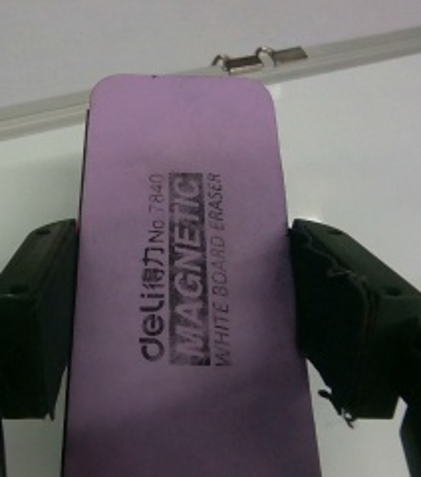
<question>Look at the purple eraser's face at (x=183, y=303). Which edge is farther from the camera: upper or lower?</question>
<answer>Upper.</answer>
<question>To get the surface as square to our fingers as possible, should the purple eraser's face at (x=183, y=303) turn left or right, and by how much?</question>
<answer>Turn it 1° left.</answer>
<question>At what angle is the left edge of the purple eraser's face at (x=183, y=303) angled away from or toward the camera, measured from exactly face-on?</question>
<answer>6° toward.</answer>
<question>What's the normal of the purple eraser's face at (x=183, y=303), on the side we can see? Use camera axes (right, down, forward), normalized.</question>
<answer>x=0.16, y=-0.41, z=-0.90</answer>
